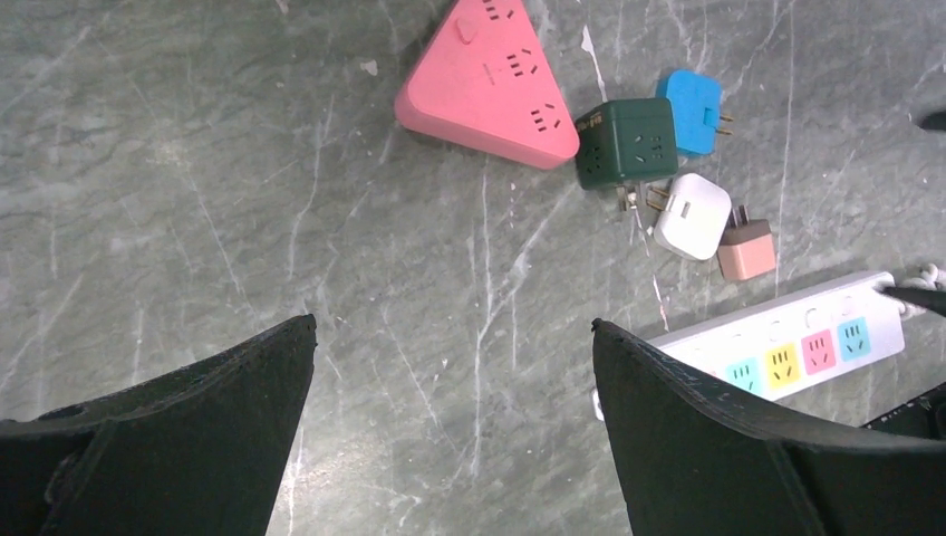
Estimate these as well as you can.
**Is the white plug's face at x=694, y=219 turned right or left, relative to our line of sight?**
right

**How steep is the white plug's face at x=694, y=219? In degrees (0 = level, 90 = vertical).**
2°

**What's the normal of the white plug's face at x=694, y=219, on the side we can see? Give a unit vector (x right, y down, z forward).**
[0.24, 0.00, -0.97]

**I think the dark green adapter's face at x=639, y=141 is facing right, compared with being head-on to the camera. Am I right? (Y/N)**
Y

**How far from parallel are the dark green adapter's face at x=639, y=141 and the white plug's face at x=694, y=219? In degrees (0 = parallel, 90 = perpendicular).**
1°

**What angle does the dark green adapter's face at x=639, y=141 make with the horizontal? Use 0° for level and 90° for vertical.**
2°

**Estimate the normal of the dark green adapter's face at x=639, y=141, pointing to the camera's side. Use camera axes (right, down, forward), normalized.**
[0.24, -0.02, -0.97]

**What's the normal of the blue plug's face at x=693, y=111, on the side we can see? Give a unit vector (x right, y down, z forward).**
[0.29, 0.02, -0.96]

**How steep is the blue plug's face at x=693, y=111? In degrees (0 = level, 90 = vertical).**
2°

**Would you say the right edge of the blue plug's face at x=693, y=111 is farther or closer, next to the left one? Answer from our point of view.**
farther

